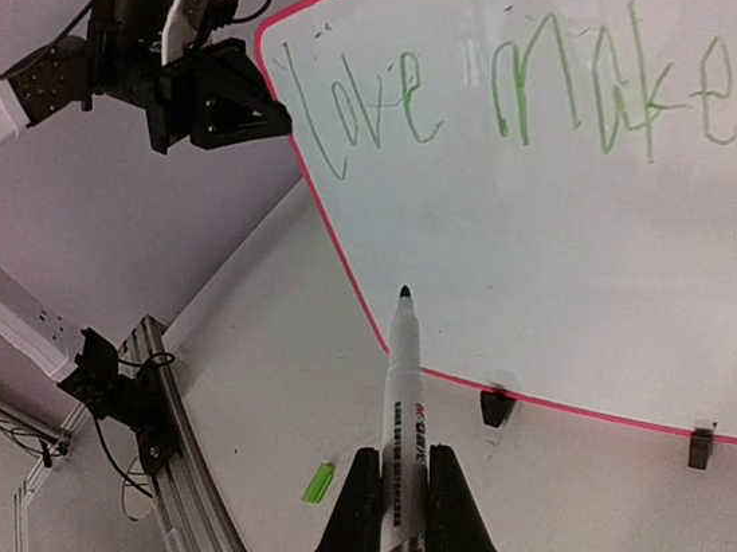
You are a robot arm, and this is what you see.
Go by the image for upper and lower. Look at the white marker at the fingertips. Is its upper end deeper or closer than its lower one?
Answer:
deeper
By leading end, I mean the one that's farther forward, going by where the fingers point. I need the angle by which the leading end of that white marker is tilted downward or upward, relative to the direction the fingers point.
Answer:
downward by 4 degrees
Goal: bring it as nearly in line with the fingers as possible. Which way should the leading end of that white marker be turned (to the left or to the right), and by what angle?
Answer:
0 degrees
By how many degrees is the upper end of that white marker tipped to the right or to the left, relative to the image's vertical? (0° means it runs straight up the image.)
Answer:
0 degrees
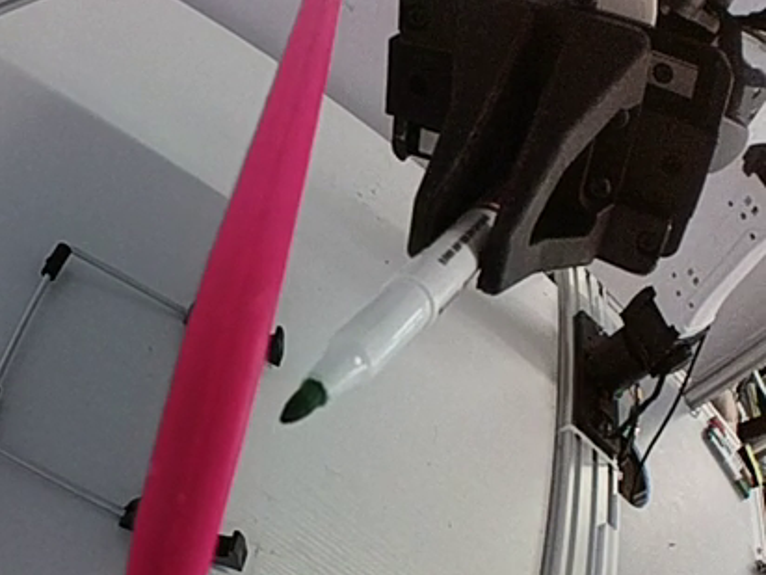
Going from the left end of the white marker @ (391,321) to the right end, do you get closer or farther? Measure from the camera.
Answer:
farther
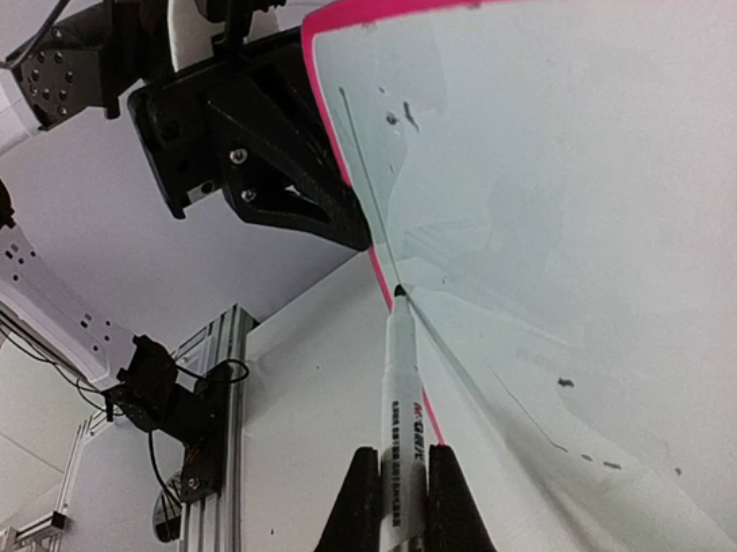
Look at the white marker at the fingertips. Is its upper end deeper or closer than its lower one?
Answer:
deeper
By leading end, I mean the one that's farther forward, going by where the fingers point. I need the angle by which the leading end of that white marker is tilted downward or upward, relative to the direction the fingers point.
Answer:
upward by 5 degrees
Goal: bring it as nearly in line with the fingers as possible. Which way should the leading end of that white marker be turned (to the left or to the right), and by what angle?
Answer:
turn it to the right by 1 degree
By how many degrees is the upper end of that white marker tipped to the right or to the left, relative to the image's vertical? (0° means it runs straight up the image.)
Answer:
to the left by 1 degree
